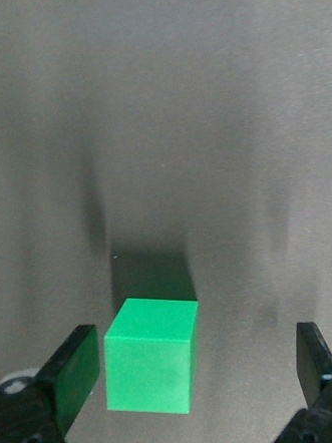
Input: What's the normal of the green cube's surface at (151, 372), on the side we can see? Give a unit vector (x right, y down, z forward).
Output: x=-0.17, y=0.21, z=-0.96
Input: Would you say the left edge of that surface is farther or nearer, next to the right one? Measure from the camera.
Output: farther
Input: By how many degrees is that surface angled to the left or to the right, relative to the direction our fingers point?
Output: to the left by 2 degrees
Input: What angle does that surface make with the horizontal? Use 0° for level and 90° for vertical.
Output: 2 degrees
